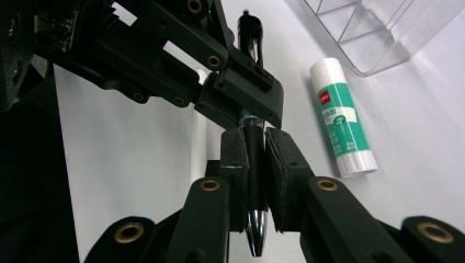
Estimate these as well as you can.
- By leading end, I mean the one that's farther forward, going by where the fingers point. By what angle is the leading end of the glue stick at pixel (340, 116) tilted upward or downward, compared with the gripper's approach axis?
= upward by 50°
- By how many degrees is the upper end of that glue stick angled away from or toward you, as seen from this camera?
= away from me by 21°
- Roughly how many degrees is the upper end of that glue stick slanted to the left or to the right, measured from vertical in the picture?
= to the left by 19°
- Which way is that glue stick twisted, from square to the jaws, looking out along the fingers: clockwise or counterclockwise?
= counterclockwise
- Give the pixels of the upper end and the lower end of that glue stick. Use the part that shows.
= (320, 60) and (360, 174)
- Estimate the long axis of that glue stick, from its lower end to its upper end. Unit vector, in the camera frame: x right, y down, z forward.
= (-0.15, -0.92, 0.37)
